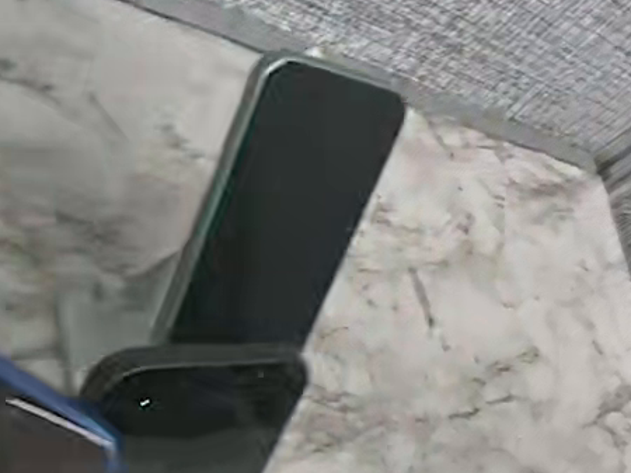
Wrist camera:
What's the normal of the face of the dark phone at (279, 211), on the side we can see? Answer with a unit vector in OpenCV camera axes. (0.48, 0.53, -0.70)
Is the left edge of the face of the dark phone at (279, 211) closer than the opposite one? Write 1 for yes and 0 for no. 1
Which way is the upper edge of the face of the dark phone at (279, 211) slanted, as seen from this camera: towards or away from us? towards
